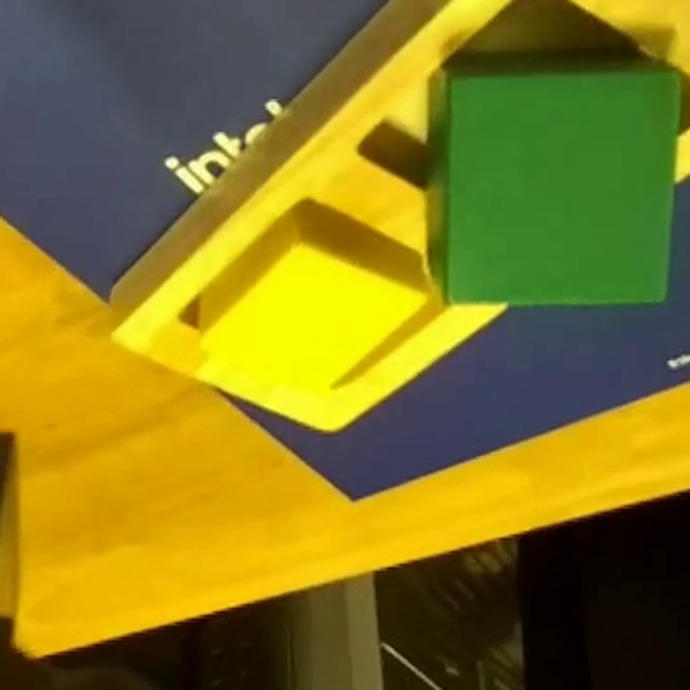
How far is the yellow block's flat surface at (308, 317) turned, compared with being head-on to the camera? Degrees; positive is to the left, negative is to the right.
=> -4
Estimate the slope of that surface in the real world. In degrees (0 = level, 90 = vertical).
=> 3 deg.
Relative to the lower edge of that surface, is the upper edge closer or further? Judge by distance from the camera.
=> Closer.
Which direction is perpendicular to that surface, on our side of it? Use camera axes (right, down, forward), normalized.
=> (0.06, 0.82, -0.57)
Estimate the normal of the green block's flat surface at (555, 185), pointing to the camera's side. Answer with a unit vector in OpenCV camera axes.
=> (-0.05, 0.28, -0.96)
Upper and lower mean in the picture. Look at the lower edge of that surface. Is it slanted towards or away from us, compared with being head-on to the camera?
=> Away.
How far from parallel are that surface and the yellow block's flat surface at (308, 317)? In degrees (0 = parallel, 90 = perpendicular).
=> 39 deg.
